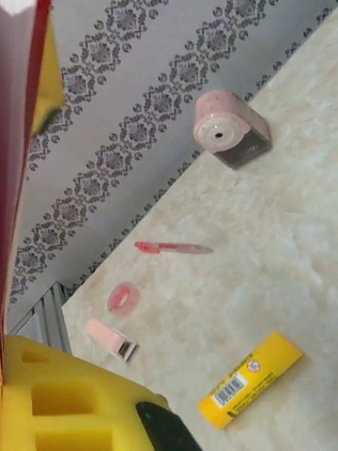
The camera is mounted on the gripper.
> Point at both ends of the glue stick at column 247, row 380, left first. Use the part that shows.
column 206, row 418 and column 290, row 342
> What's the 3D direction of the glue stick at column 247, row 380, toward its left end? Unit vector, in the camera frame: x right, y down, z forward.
[-0.64, 0.76, 0.04]
